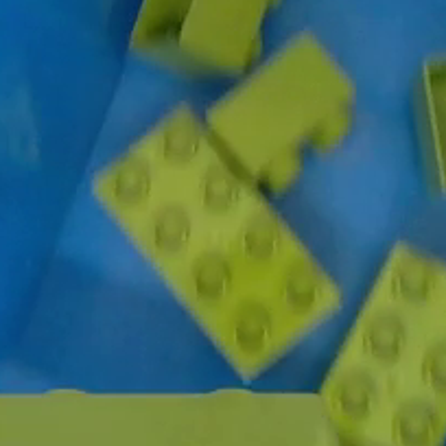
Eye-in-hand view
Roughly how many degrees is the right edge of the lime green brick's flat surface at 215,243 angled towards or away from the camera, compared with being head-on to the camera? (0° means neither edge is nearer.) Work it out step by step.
Normal (right, down, forward): [-0.08, -0.06, -0.99]
Result: 5 deg towards the camera
